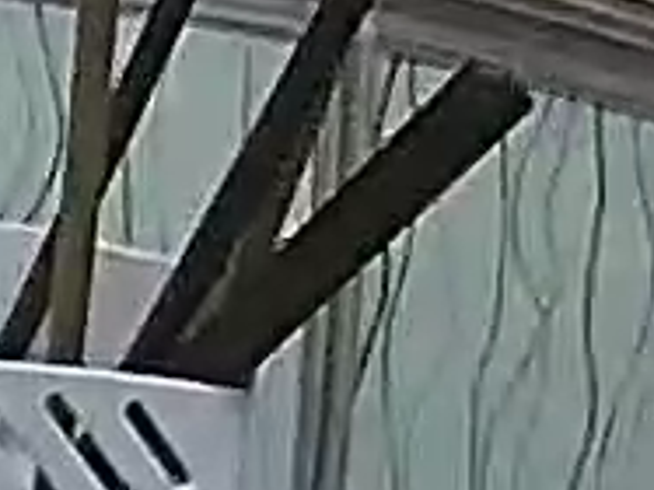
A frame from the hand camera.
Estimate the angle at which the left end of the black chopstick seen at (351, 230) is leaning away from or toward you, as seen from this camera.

Away by 12°.

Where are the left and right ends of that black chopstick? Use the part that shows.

(186, 390) and (514, 73)

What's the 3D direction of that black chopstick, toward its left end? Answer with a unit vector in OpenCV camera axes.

x=-0.70, y=0.68, z=0.23

